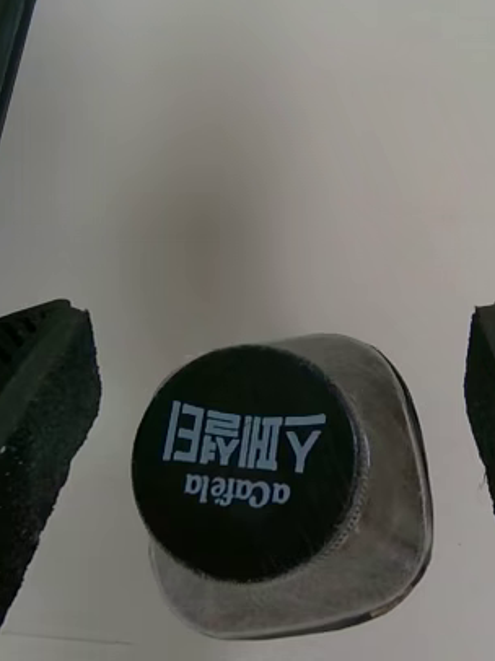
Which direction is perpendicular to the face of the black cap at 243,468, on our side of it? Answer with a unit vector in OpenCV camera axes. x=-0.18, y=-0.25, z=-0.95
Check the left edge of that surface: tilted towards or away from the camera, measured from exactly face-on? Away.
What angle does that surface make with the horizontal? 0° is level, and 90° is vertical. 1°.
